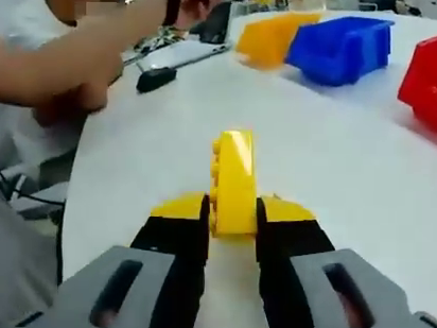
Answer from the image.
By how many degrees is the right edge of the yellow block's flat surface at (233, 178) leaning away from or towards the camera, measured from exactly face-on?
1° towards the camera
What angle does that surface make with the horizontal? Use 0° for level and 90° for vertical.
16°
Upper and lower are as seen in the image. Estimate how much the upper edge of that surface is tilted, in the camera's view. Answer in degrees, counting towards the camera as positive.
-31
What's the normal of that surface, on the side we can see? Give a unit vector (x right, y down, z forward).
[-0.07, -0.58, -0.82]
